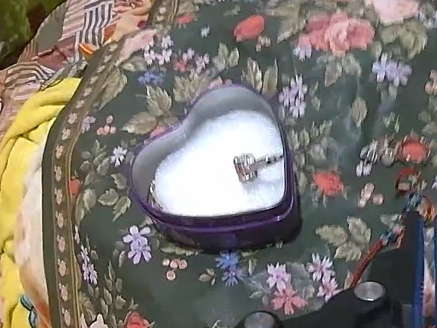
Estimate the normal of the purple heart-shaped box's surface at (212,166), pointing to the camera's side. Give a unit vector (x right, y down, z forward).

x=-0.35, y=-0.59, z=-0.73

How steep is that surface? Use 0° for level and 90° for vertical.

6°.

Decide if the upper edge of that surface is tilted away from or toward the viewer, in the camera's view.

Away.

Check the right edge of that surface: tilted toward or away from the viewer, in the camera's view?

Toward.

